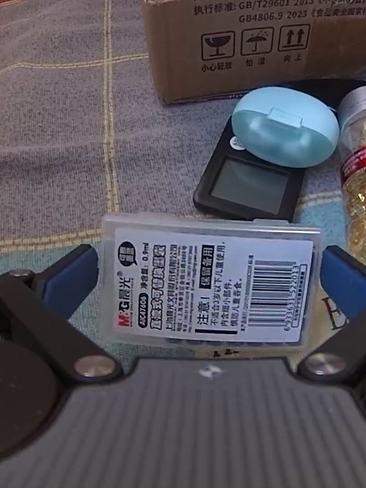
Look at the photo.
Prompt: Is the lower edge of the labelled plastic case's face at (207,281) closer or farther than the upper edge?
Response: Farther.

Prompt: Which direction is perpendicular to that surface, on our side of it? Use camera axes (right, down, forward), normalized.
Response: (-0.06, 0.12, -0.99)

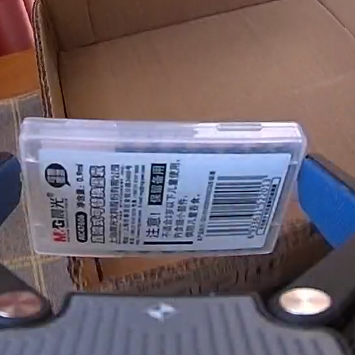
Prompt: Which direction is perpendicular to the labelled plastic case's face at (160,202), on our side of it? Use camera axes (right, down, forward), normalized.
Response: (0.08, 0.54, -0.84)

